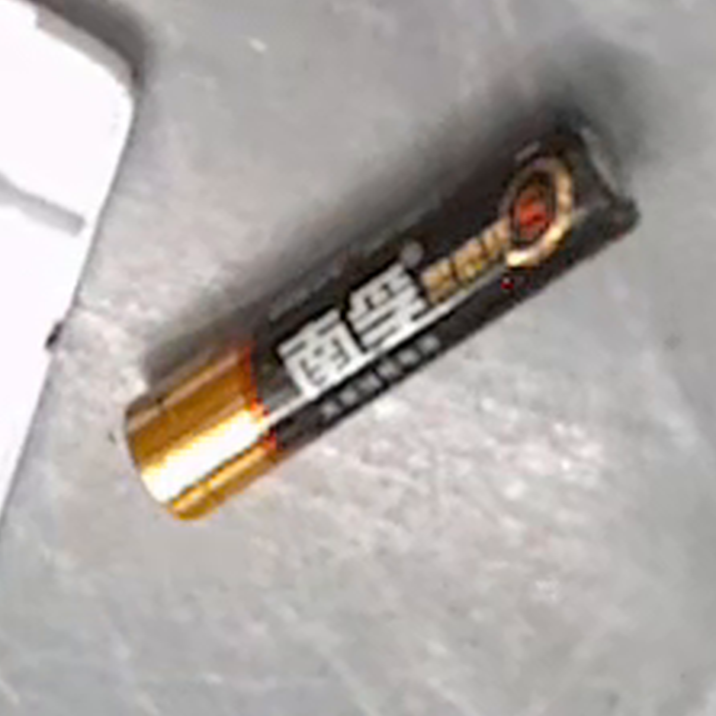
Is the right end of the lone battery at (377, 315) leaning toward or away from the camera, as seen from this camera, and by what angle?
18 degrees toward the camera.
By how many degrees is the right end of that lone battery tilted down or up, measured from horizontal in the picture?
34 degrees up.
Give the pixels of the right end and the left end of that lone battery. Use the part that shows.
(615, 154) and (138, 476)
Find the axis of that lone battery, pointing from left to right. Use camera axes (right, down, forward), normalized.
x=0.80, y=-0.50, z=-0.32
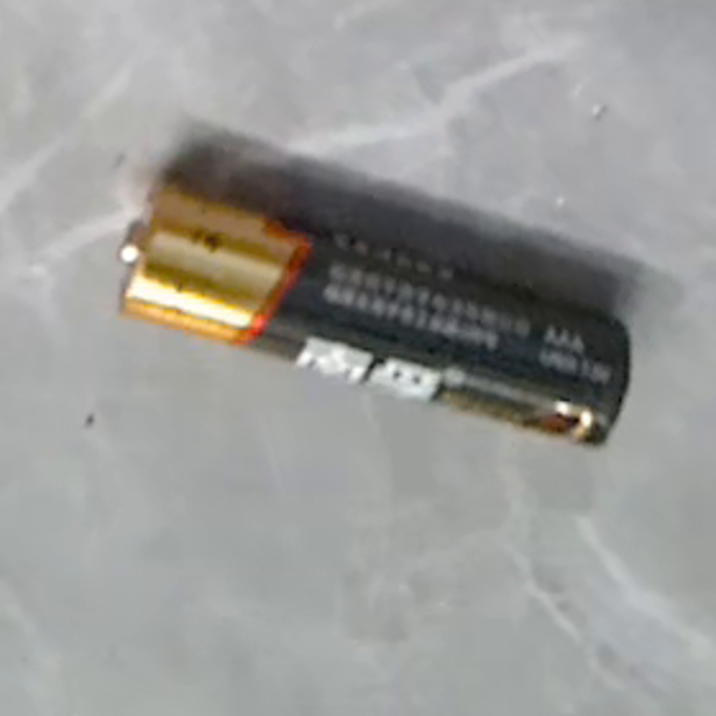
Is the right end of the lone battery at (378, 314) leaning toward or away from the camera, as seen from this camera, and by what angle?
14 degrees away from the camera.
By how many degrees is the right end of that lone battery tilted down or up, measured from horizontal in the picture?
17 degrees down.
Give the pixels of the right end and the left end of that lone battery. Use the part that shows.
(625, 391) and (128, 236)
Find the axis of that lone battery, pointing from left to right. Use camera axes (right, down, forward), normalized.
x=0.93, y=0.27, z=0.24
